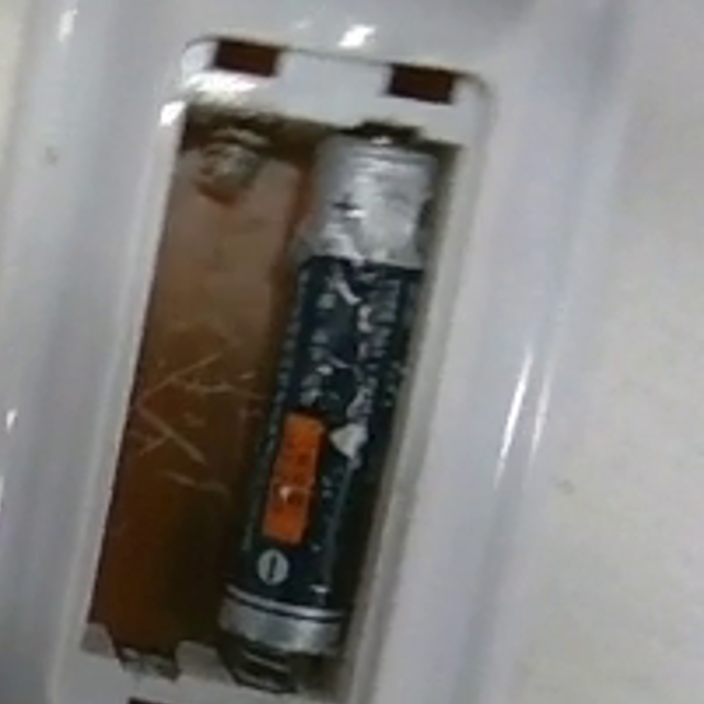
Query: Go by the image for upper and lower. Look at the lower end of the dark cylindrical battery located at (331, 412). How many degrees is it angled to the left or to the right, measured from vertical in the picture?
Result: 12 degrees to the left
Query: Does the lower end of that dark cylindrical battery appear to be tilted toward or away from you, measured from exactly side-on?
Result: away from me
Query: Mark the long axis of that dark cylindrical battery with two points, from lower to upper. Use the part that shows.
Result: (274, 687) and (388, 131)
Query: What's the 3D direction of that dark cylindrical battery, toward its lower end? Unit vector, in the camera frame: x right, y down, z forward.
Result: [-0.18, 0.97, 0.17]
